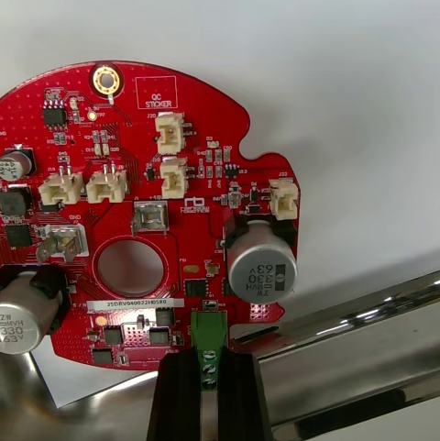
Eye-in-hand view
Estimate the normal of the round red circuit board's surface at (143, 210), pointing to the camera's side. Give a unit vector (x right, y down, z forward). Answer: x=0.10, y=0.41, z=-0.91
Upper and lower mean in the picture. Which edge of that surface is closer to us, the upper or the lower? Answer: Upper.
